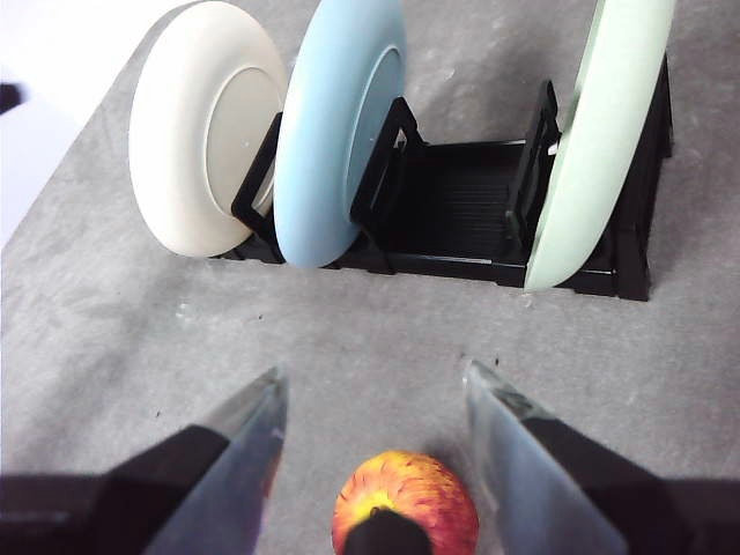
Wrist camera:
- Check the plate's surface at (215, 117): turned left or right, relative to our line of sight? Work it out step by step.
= Normal (right, down, forward): (0.91, 0.25, -0.32)
Result: right
